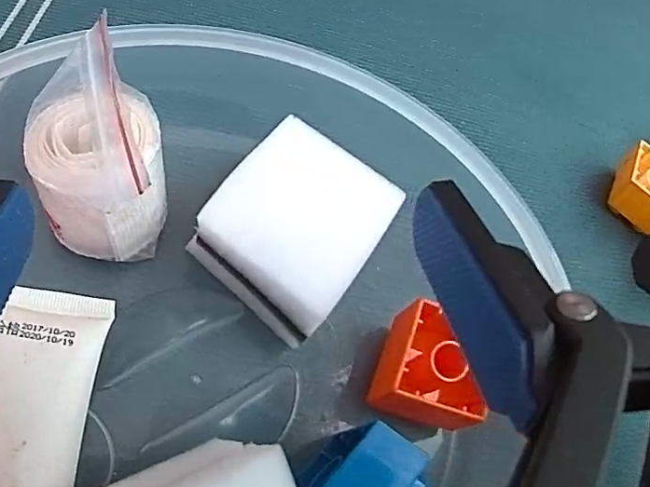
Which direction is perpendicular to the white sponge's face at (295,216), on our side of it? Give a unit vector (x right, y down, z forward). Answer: x=0.36, y=-0.38, z=-0.85
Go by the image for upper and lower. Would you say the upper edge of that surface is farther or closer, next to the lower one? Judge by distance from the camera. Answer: Farther.
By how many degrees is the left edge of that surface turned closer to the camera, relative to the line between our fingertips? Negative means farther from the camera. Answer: 12
